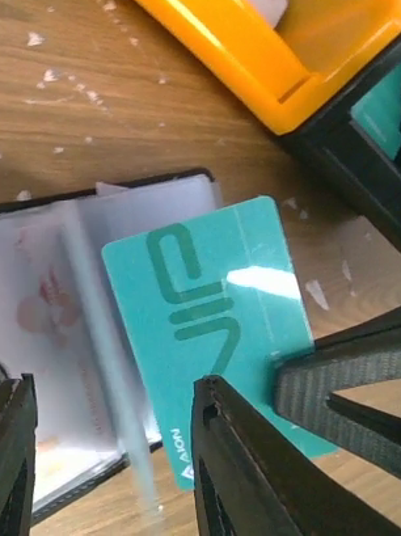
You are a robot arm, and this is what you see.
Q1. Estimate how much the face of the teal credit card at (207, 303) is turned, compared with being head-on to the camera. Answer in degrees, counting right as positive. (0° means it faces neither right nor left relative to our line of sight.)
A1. 9

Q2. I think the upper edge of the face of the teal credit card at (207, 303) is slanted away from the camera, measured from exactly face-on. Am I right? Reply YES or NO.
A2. NO

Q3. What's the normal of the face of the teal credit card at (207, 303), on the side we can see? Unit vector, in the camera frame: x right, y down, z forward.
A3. x=0.14, y=0.20, z=-0.97

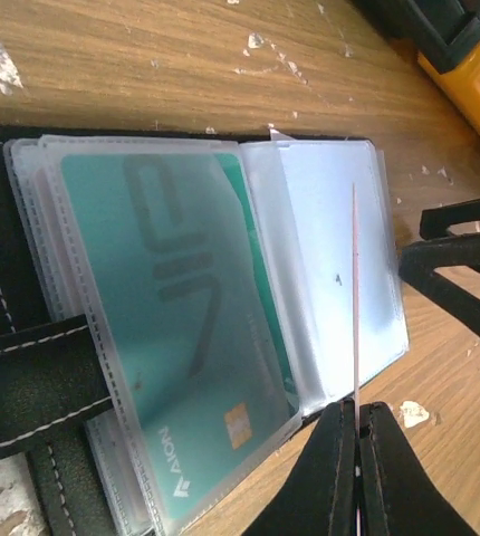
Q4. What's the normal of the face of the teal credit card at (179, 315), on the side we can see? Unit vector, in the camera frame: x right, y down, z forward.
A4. x=0.69, y=-0.10, z=-0.72

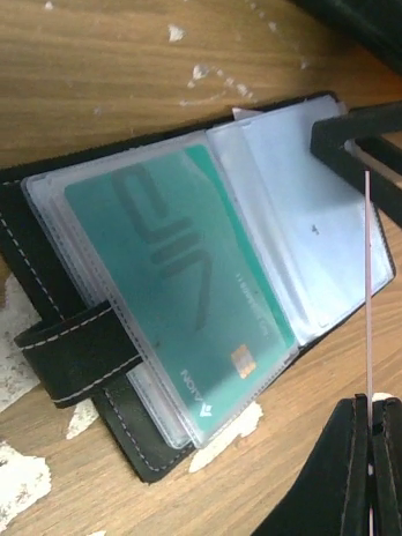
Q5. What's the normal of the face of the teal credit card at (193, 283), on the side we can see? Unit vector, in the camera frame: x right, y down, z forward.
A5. x=0.50, y=-0.07, z=-0.87

